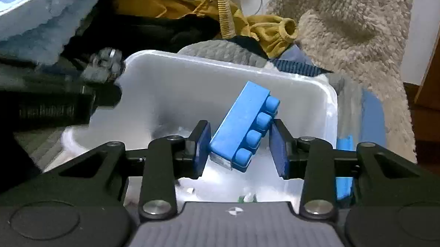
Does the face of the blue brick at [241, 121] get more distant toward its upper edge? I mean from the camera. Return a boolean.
True

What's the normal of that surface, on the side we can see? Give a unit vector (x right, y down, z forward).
(-0.05, -0.43, -0.90)

